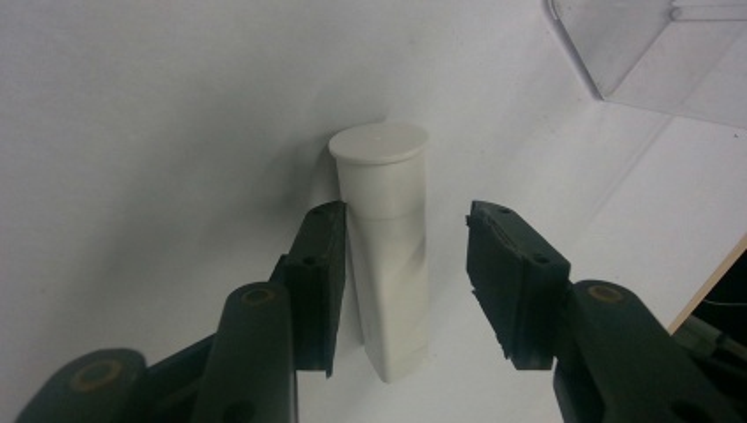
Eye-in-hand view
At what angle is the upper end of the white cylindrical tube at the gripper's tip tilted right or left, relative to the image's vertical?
Left by 4 degrees.

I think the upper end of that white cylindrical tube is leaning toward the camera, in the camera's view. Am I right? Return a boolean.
True

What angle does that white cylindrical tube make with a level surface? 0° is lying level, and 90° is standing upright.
4 degrees.

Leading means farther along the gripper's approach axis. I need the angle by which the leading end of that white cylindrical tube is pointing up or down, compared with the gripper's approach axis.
Down by 75 degrees.

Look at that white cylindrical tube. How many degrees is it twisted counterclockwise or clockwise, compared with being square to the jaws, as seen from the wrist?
Counterclockwise by 5 degrees.

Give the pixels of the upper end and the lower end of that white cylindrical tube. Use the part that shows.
380,123 and 398,380

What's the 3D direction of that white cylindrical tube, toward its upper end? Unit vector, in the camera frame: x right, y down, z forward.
x=-0.08, y=-0.85, z=-0.53

